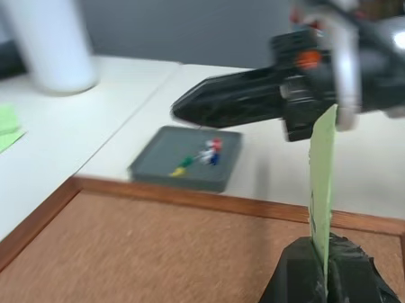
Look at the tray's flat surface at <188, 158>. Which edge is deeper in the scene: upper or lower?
the upper edge
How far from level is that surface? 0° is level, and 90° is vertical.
1 degree
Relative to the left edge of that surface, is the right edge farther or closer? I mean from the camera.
closer
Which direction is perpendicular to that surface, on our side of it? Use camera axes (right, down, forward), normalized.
(-0.08, -0.85, -0.52)
